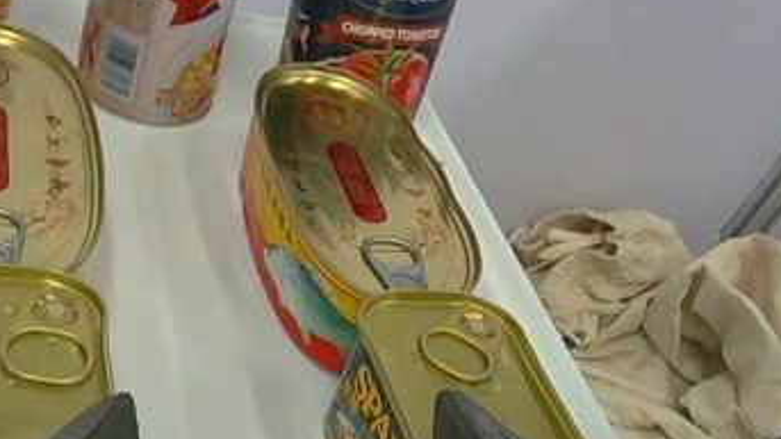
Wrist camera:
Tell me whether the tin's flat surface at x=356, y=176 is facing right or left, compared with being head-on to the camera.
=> Right.
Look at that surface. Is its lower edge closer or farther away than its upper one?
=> Closer.
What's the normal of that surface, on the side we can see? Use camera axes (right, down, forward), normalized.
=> (0.31, -0.76, -0.57)
